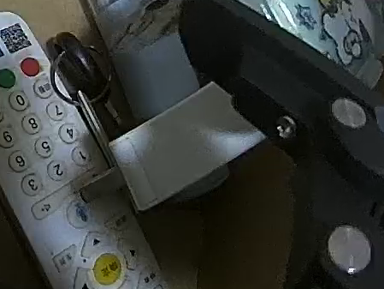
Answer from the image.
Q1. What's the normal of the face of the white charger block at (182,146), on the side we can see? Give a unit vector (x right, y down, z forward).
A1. (0.06, 0.09, -0.99)

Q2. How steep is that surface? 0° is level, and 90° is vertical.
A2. 36°.

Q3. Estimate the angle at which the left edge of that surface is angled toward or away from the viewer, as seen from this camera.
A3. Toward the viewer by 2°.

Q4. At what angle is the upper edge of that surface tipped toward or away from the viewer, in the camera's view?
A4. Toward the viewer by 6°.

